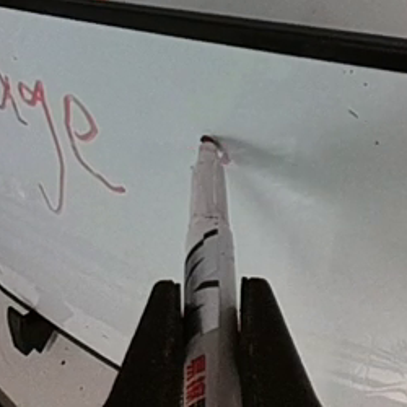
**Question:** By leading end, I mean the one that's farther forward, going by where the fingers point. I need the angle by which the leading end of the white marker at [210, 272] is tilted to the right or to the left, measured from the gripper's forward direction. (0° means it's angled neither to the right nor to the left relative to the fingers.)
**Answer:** Left by 1°

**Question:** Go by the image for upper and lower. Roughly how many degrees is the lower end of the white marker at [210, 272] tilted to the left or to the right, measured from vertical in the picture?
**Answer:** Right by 1°

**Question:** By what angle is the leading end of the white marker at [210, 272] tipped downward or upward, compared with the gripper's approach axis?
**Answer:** Down by 12°

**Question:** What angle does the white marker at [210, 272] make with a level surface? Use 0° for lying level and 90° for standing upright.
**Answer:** 32°

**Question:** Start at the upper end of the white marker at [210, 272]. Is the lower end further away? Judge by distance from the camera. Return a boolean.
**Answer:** False

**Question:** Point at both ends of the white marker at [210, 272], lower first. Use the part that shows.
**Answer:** [213, 406] and [207, 137]

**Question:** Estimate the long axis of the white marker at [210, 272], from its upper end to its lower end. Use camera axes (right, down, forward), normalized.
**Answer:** [0.00, 0.56, -0.83]

